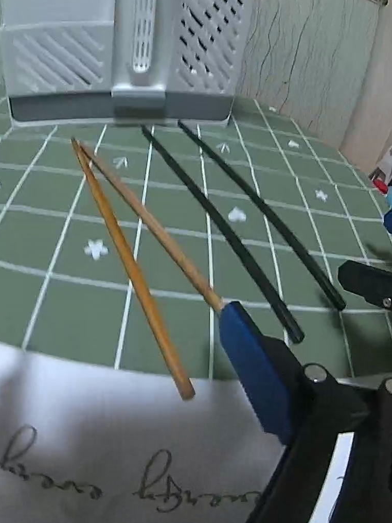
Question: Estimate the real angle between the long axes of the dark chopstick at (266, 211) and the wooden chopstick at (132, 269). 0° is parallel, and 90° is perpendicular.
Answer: 3°.

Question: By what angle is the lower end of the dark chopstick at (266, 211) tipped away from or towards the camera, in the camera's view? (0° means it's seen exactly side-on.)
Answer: 29° towards the camera.

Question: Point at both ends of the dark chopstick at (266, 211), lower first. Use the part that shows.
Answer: (343, 309) and (178, 121)

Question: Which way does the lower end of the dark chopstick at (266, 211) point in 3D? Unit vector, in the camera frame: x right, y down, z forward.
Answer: (0.50, 0.75, -0.44)

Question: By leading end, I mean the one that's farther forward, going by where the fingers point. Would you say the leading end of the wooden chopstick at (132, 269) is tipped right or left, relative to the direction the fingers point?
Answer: Left.

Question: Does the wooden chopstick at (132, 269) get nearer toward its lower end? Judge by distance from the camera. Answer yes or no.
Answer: Yes.

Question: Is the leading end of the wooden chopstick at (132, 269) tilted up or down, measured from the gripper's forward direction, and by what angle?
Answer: 31° up.

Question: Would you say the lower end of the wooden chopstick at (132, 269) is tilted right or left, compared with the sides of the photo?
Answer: Right.

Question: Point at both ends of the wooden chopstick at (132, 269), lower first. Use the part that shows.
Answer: (190, 398) and (72, 138)

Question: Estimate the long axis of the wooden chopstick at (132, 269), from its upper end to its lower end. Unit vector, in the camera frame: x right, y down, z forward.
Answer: (0.46, 0.75, -0.47)

